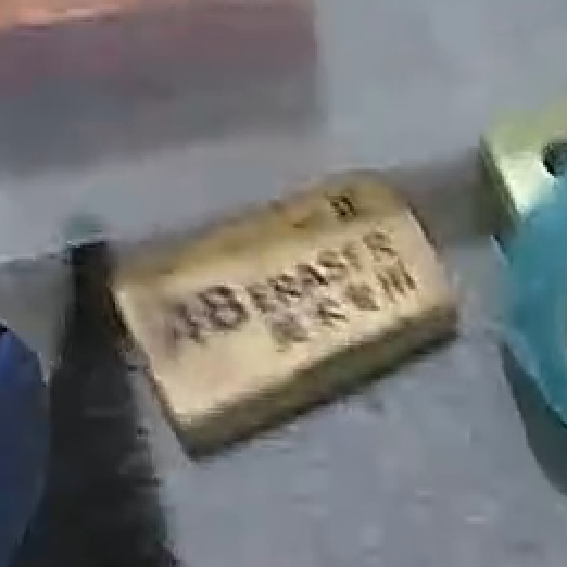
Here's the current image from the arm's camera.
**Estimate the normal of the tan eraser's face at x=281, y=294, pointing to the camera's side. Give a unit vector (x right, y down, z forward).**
x=-0.08, y=-0.44, z=-0.89

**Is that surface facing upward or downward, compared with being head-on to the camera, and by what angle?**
26° upward

